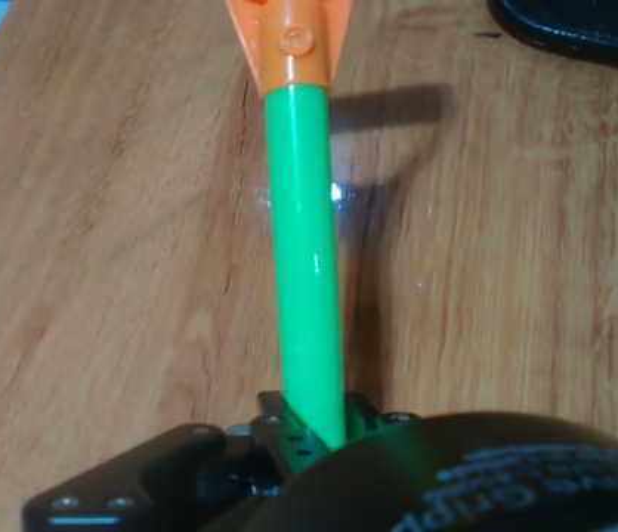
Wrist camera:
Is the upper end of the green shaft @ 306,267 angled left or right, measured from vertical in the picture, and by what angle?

left by 5°

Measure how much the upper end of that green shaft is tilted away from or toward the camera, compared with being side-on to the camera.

away from the camera by 2°

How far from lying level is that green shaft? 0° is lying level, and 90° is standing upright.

25°

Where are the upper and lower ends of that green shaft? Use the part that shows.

292,86 and 321,449

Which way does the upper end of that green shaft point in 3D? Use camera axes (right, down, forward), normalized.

x=-0.08, y=-1.00, z=0.04

